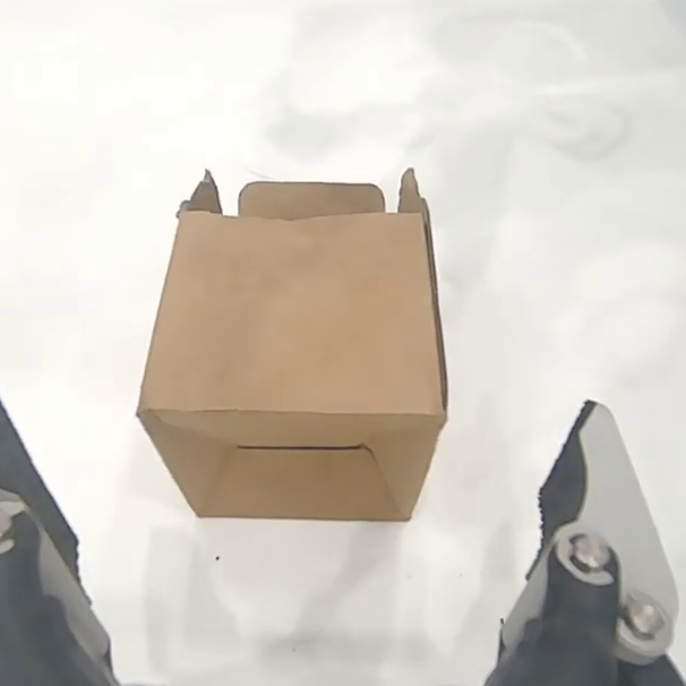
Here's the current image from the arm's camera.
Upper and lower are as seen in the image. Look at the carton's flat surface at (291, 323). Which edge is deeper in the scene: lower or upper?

Upper

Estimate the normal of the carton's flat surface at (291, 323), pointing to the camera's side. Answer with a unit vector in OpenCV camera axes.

(0.01, -0.62, -0.79)

